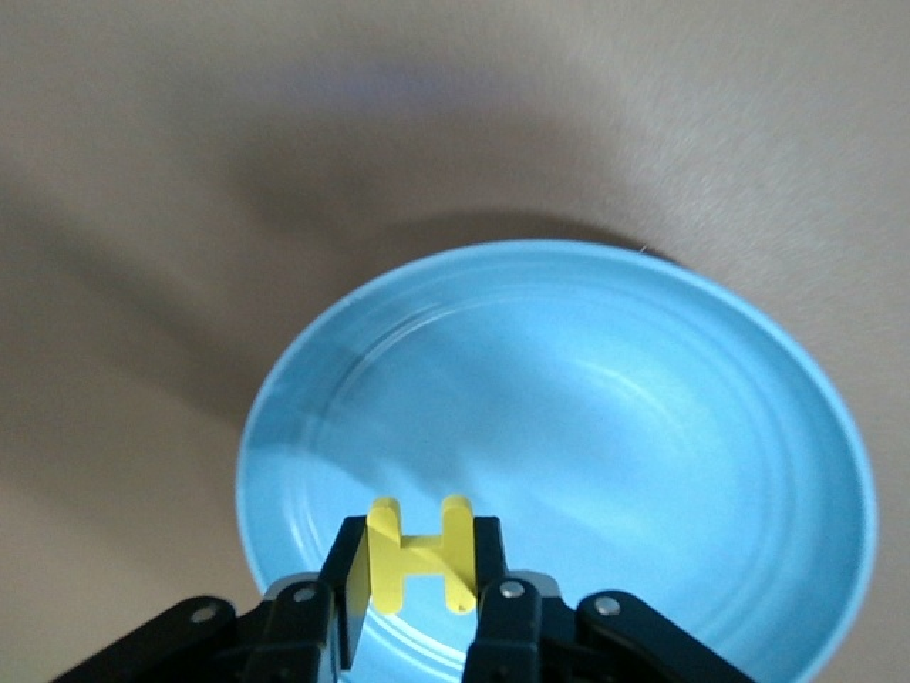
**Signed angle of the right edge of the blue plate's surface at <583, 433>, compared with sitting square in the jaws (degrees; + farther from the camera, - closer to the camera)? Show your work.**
Normal (right, down, forward): x=-0.14, y=0.32, z=-0.94
Line between the fingertips: x=1.00, y=-0.01, z=0.00
Result: -8

